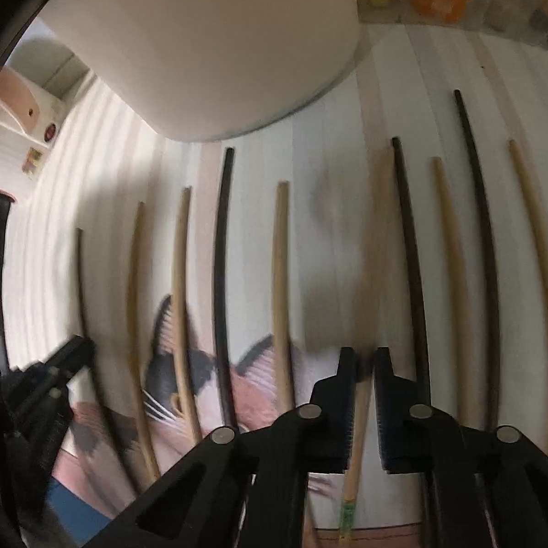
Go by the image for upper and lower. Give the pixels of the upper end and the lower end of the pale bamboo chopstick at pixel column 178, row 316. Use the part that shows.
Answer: column 188, row 186 and column 196, row 445
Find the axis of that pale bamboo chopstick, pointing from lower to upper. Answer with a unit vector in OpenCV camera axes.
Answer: x=0.01, y=-1.00, z=0.09
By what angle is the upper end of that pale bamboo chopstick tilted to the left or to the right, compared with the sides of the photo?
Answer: 2° to the left
